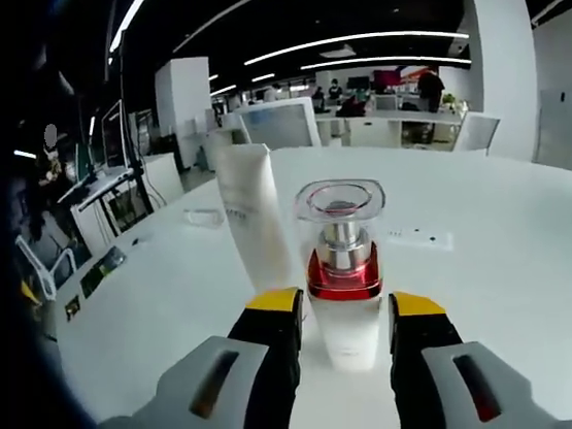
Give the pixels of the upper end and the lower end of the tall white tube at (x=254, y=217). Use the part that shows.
(x=238, y=141) and (x=277, y=292)

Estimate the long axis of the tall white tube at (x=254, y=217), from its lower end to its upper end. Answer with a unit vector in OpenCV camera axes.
[-0.18, -0.91, -0.38]

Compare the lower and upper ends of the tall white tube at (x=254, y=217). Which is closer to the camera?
Upper.

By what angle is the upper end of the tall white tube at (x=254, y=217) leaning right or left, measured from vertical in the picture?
Left by 14°.

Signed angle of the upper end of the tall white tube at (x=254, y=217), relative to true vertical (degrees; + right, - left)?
1

